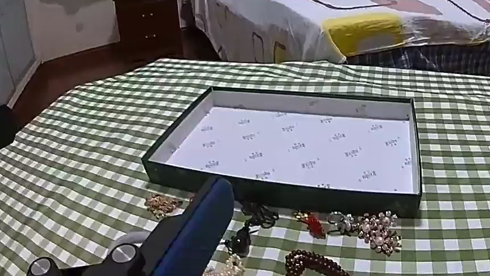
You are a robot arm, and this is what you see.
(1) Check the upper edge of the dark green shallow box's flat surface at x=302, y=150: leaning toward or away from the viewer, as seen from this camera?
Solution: away from the viewer
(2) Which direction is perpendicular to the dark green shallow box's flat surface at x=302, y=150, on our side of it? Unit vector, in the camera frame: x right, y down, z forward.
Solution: x=-0.14, y=-0.83, z=-0.54
